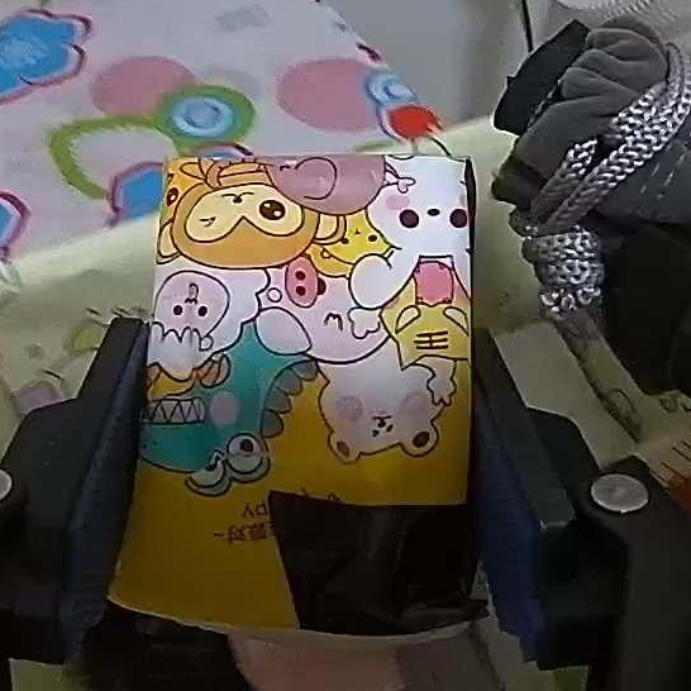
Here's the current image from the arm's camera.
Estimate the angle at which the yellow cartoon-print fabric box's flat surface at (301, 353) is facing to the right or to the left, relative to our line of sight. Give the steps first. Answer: Normal (right, down, forward): x=0.13, y=-0.38, z=-0.92
Result: 5 deg right.
